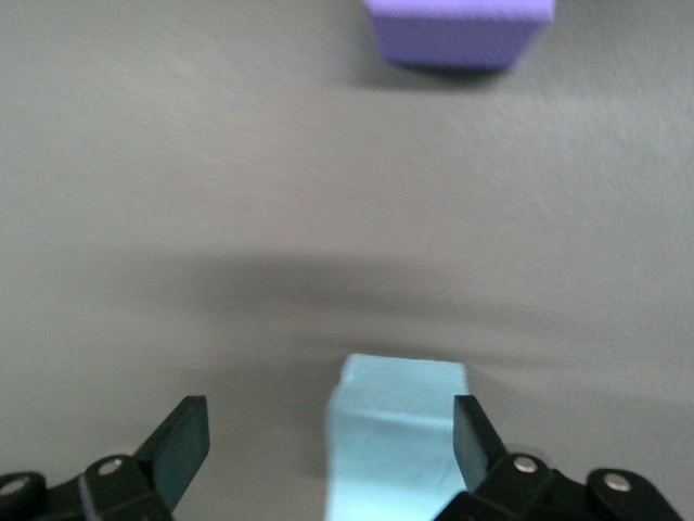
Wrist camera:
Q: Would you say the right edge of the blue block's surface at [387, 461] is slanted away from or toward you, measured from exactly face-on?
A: Toward me
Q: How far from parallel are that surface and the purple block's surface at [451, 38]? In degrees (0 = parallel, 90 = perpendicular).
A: 87 degrees
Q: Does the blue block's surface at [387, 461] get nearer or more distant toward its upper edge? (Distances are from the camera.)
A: Nearer
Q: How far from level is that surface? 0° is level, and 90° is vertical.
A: 2 degrees
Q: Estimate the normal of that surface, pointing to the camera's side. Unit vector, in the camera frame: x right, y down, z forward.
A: [-0.21, 0.13, -0.97]
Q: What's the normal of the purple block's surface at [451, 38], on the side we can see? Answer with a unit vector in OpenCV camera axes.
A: [-0.09, 0.99, 0.10]
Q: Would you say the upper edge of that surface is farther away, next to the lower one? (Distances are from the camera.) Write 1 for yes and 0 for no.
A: 0
